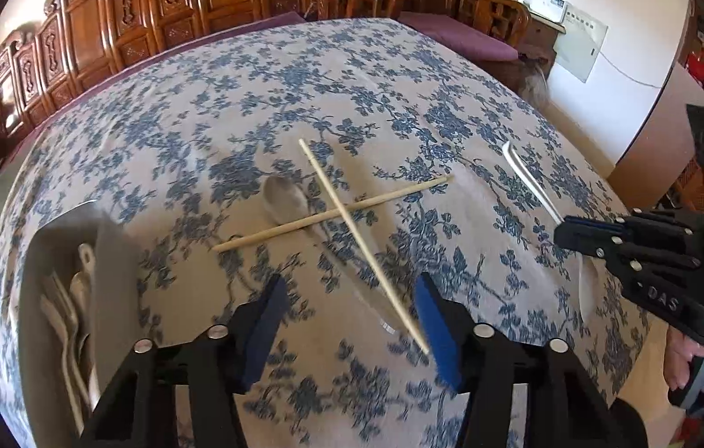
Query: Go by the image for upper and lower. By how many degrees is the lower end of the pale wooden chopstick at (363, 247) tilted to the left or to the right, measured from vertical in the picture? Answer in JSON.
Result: {"direction": "right", "degrees": 31}
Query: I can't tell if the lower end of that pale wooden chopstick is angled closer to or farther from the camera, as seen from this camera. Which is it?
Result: closer
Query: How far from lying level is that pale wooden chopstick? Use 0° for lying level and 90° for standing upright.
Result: 3 degrees
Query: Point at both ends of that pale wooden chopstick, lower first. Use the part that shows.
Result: (427, 354) and (300, 138)
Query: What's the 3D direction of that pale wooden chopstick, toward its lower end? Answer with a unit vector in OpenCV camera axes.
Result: x=0.46, y=0.78, z=-0.42
